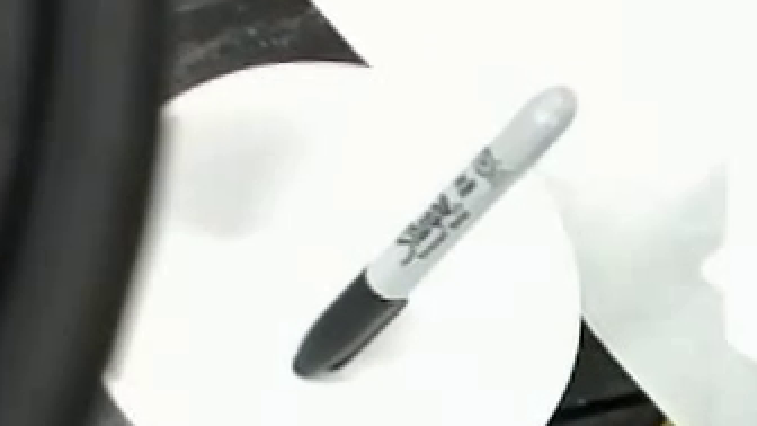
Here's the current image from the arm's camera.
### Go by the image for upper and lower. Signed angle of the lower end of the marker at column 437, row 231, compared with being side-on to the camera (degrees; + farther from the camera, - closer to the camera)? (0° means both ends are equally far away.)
47

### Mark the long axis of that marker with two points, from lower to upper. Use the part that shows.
column 299, row 375 and column 570, row 91

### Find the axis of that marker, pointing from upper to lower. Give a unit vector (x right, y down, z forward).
x=-0.45, y=0.52, z=0.73

